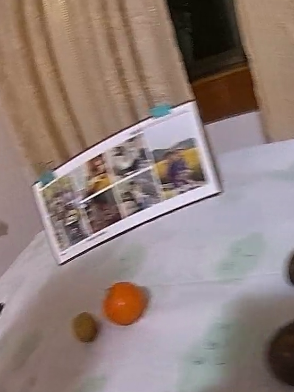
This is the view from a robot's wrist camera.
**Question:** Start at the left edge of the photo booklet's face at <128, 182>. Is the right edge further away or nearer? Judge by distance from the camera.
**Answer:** nearer

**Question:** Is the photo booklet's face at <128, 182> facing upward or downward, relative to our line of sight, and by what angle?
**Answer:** 2 degrees down

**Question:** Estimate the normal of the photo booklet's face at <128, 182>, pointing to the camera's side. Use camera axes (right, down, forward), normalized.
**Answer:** x=-0.32, y=0.07, z=-0.95

